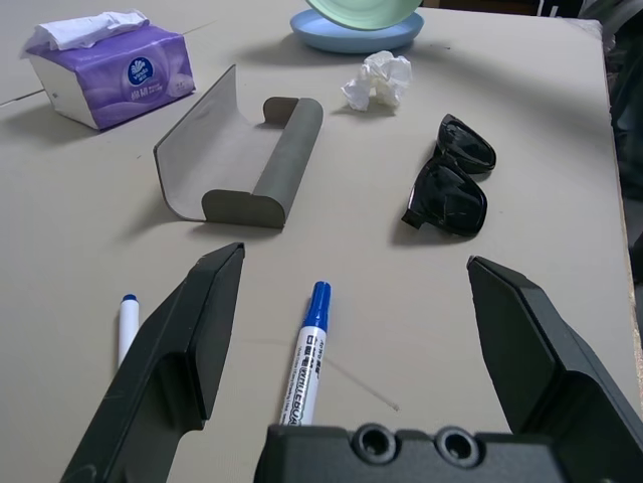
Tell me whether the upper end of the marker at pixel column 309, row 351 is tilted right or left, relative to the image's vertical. Right
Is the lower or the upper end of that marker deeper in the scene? The upper end
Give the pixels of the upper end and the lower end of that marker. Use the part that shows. column 322, row 281 and column 294, row 426
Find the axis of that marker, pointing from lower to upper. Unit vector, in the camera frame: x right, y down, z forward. (0.15, -0.67, 0.73)
